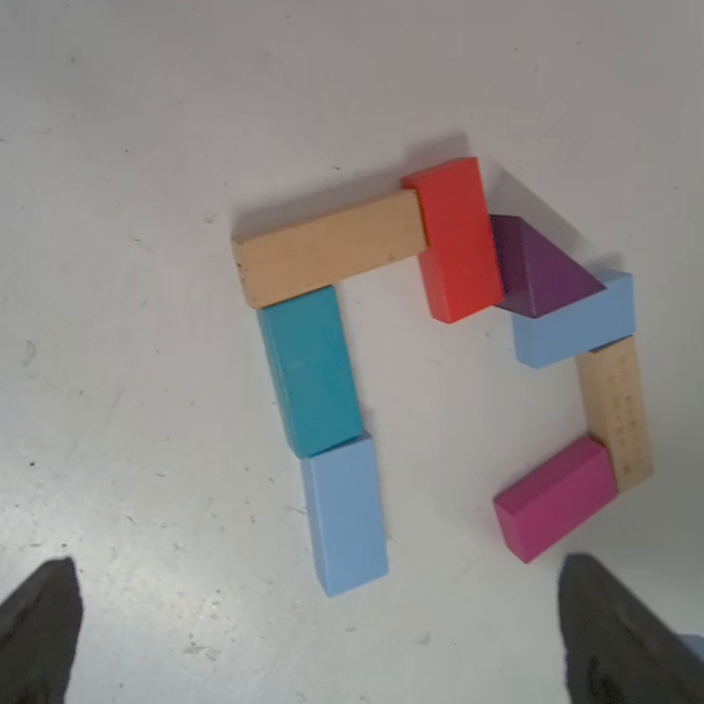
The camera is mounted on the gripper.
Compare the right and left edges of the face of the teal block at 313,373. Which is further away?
Right.

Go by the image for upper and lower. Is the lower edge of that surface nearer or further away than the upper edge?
Further away.

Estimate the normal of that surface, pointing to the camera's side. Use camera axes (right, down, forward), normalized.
x=0.46, y=0.27, z=-0.85

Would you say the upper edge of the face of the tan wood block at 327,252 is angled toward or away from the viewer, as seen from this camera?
Toward.

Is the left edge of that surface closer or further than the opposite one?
Closer.

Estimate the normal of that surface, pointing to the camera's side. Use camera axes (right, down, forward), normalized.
x=0.45, y=0.28, z=-0.85

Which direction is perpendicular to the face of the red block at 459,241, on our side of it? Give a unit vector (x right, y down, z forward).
x=0.42, y=0.27, z=-0.86

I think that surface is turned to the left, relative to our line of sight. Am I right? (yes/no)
No.

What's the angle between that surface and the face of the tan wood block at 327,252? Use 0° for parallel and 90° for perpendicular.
2°.

